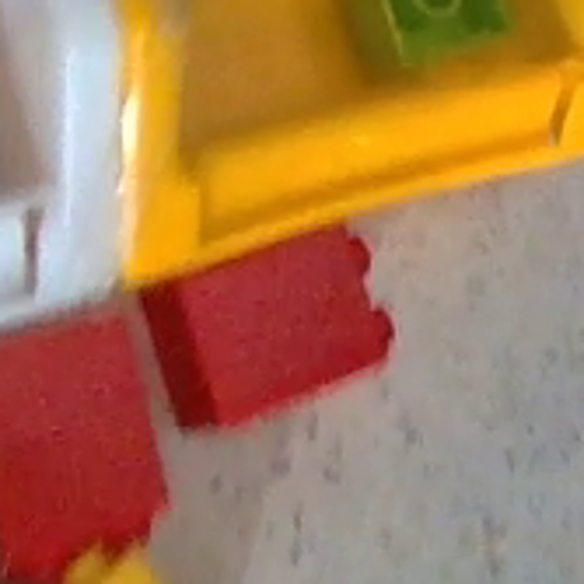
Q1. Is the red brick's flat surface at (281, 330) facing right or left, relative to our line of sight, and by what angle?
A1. 21° right

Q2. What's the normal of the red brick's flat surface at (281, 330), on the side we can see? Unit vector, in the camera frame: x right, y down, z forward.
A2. (0.36, -0.07, -0.93)

